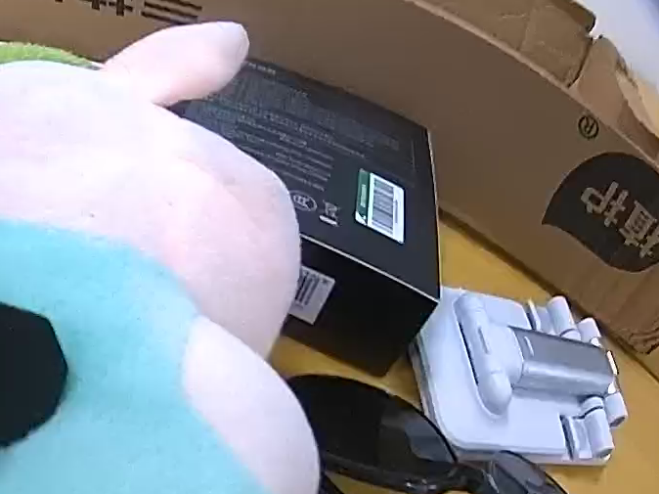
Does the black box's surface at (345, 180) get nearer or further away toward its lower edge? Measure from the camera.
nearer

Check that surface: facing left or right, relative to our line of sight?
right

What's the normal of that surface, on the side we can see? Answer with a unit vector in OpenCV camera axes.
x=0.37, y=-0.70, z=-0.61

